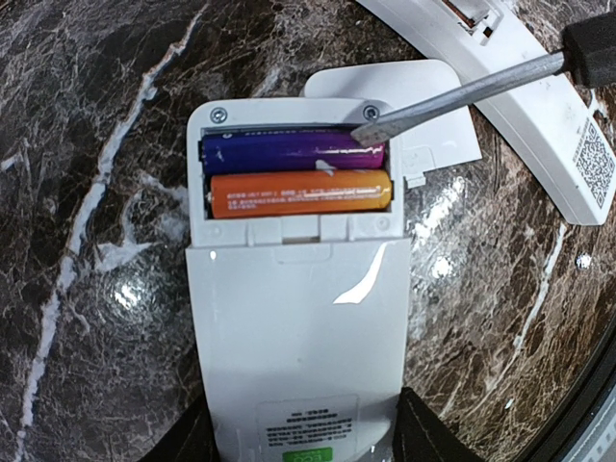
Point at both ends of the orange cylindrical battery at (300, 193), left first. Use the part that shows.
(210, 198) and (391, 190)
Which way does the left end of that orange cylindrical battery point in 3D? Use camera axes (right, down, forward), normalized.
(-0.99, 0.05, -0.14)
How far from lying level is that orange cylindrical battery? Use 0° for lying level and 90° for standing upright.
1 degree
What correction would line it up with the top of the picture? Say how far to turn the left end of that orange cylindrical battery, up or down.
turn it up by 2 degrees
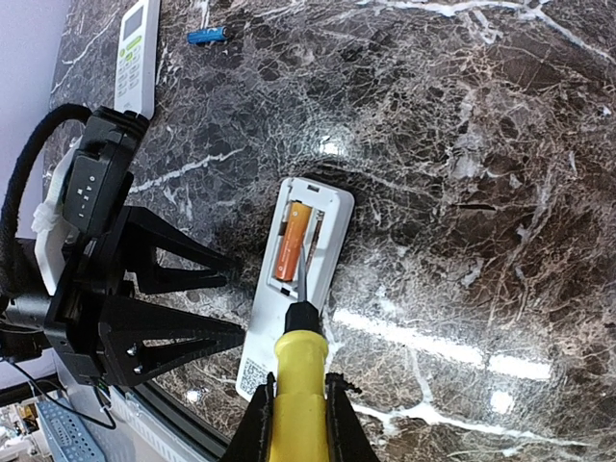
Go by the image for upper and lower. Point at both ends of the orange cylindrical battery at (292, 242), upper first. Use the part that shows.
(302, 203) and (283, 281)
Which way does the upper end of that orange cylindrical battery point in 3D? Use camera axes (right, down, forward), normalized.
(0.24, -0.94, -0.25)
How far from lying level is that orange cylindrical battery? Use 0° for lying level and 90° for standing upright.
1 degree
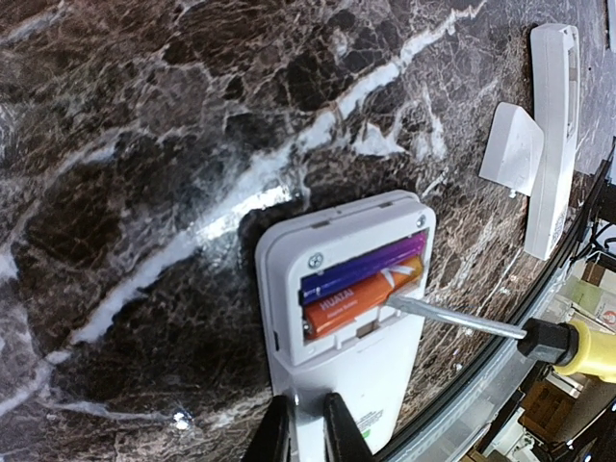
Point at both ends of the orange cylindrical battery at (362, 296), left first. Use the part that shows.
(301, 328) and (423, 262)
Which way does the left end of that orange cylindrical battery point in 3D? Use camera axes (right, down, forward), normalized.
(-0.82, 0.30, -0.49)
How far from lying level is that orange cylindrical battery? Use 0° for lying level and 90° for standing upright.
2 degrees
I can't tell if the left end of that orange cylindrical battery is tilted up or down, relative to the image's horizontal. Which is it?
down
